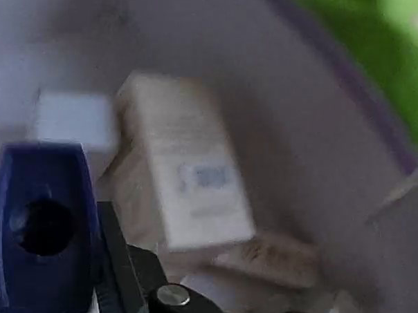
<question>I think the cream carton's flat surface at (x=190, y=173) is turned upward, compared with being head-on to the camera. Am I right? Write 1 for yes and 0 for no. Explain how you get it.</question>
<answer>Normal (right, down, forward): x=0.46, y=-0.46, z=-0.76
Result: 1</answer>
